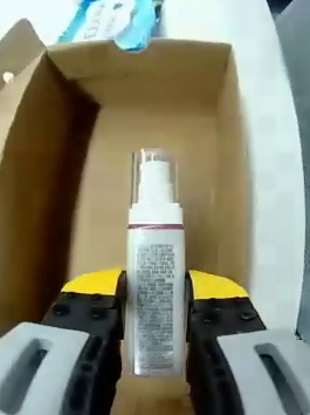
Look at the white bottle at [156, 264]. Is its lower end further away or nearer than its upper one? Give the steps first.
Ends: lower [156, 376]; upper [156, 149]
Axis, upper to lower (right, down, forward): x=0.00, y=0.94, z=-0.34
Result: nearer
